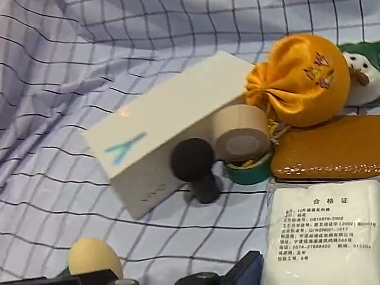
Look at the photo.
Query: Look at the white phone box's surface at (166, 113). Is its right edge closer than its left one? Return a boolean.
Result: true
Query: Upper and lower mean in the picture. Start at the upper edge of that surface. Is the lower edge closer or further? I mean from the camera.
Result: closer
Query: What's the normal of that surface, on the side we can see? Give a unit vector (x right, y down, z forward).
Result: [-0.29, -0.75, -0.60]
